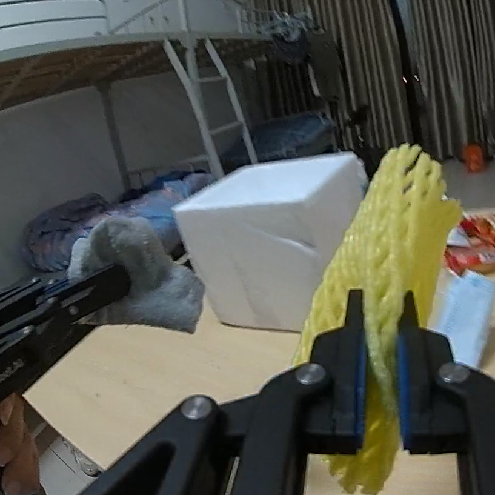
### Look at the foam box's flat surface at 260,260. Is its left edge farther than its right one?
yes

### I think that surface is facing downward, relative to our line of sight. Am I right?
yes

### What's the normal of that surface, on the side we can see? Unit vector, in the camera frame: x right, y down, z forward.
(-0.51, 0.46, -0.73)

